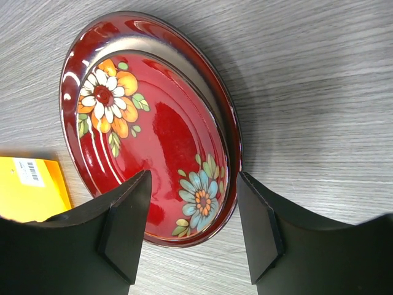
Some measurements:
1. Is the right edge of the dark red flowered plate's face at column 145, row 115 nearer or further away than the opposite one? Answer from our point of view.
Nearer.
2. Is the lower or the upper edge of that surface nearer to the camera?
Upper.
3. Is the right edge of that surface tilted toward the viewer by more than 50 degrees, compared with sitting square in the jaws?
No.
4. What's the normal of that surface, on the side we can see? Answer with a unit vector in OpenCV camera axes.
(-0.52, 0.33, -0.79)
